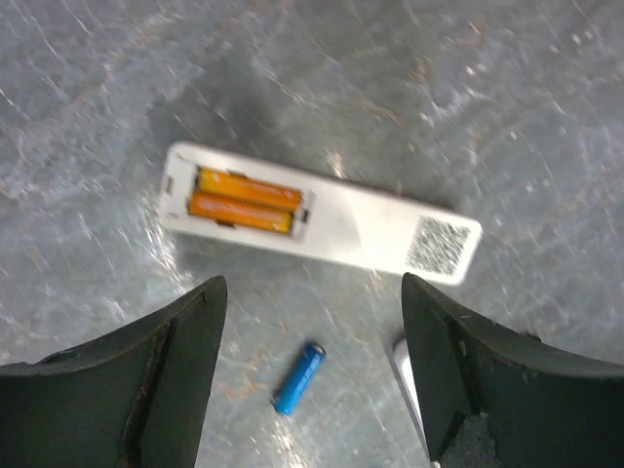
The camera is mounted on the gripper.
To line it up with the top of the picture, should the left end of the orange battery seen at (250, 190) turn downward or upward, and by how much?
turn it downward by 15 deg
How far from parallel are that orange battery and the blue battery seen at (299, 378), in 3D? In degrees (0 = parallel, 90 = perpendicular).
75 deg
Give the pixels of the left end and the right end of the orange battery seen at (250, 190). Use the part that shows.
(198, 176) and (300, 203)
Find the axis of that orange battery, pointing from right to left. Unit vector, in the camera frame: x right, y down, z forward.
x=-0.94, y=-0.23, z=-0.25
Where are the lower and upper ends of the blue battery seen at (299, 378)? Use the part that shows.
(278, 413) and (319, 345)
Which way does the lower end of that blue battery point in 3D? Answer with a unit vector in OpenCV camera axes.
x=-0.50, y=0.86, z=0.09
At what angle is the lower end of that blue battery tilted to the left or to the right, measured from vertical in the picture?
to the left by 31 deg
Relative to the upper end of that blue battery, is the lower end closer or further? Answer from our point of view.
further
